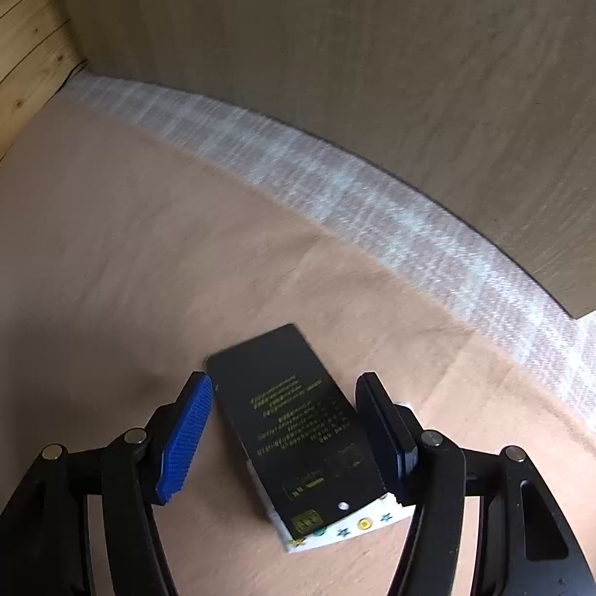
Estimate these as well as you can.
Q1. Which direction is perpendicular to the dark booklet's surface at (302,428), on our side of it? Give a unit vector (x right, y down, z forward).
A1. (-0.16, -0.58, -0.80)

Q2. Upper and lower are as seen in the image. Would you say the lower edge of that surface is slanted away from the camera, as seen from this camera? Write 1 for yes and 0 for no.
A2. 0

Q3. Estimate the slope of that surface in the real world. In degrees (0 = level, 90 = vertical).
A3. 23°

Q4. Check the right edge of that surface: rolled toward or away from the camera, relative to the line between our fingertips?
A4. Toward

